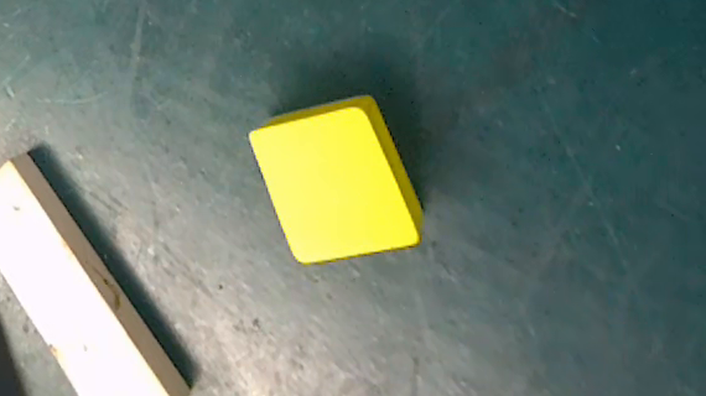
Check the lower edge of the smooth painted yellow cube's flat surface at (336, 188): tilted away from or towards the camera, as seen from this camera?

Away.

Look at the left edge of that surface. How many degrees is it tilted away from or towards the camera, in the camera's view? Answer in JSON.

{"direction": "away", "degrees": 6}

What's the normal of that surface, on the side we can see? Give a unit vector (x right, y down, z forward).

[-0.09, 0.16, -0.98]

